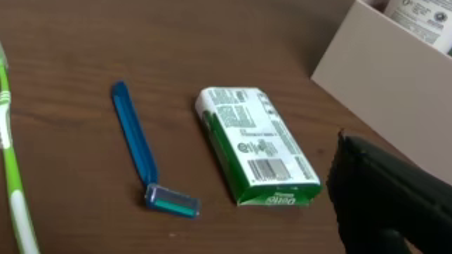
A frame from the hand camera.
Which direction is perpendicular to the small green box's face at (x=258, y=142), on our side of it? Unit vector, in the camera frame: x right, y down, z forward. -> (0.34, -0.66, -0.67)
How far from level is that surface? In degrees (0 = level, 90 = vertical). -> 2°
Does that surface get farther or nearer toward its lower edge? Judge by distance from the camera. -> nearer
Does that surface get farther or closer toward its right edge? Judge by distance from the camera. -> farther
